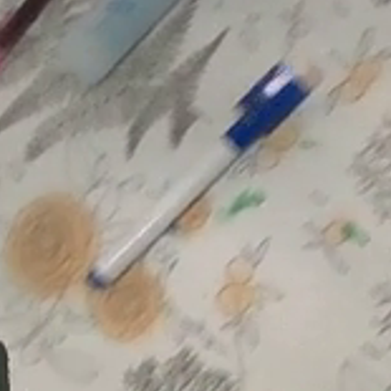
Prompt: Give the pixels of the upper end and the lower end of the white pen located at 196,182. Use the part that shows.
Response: 297,75 and 95,289

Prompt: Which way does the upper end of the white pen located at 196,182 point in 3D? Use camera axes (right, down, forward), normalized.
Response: (0.68, -0.72, -0.16)

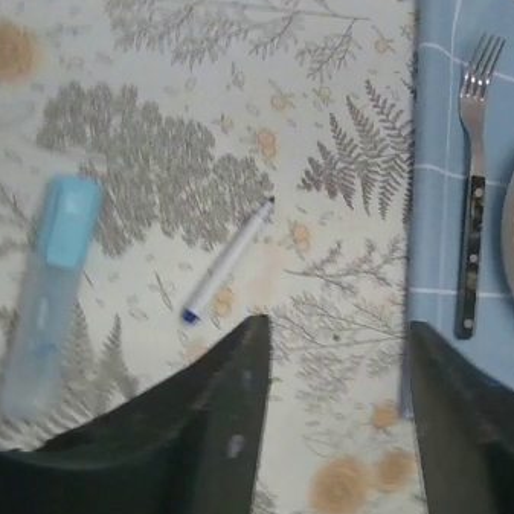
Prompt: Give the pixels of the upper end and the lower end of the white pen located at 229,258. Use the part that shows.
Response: 274,197 and 184,320

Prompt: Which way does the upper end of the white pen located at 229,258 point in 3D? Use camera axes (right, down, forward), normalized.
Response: (0.56, -0.80, 0.22)

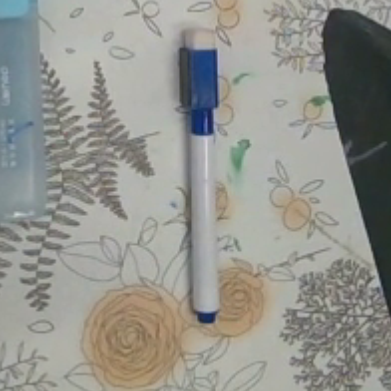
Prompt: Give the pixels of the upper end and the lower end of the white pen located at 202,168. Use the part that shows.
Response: 197,28 and 206,322

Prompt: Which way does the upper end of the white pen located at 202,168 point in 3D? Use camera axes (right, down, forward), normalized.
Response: (-0.02, -0.95, -0.32)

